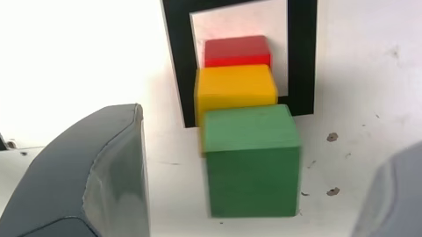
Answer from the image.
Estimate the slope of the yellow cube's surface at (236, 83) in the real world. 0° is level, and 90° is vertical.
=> 88 degrees
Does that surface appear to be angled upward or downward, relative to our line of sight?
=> up
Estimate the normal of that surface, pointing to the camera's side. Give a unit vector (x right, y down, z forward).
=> (-0.01, -0.86, -0.51)
